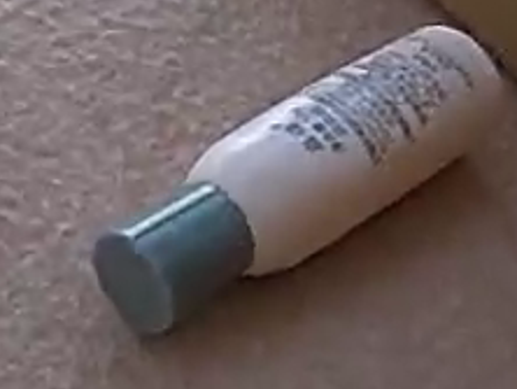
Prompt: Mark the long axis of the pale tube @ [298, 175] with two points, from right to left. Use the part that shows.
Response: [486, 52] and [111, 301]

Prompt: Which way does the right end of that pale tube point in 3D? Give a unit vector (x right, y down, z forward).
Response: [0.71, -0.48, 0.53]

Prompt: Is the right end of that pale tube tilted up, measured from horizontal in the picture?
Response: yep

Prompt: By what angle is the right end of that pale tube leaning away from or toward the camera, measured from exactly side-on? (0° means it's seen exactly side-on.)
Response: 34 degrees away from the camera

